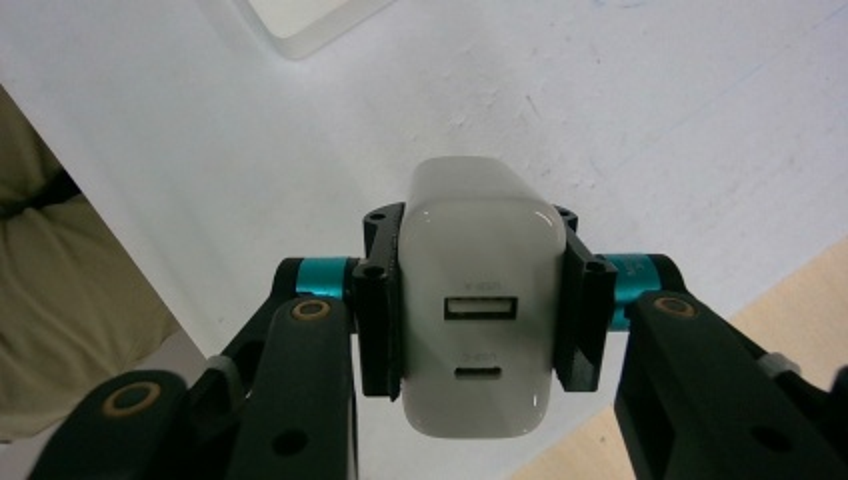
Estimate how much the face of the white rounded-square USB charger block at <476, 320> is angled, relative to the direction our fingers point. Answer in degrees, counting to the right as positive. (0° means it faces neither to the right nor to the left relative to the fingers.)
0
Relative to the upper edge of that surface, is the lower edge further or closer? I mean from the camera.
further
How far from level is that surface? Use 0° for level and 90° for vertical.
15 degrees
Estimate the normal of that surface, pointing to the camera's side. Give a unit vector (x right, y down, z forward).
x=0.01, y=0.28, z=-0.96
